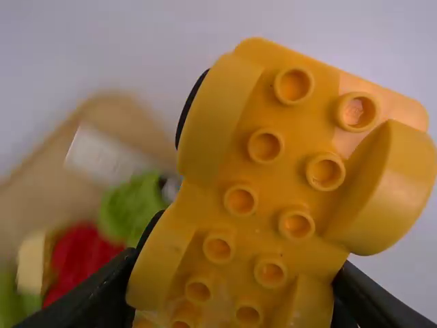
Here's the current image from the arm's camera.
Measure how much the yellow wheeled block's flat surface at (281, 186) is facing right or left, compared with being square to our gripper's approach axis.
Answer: 8 degrees left
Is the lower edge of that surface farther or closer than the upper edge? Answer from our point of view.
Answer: farther
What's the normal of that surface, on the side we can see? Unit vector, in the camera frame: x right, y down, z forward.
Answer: (-0.15, 0.19, -0.97)
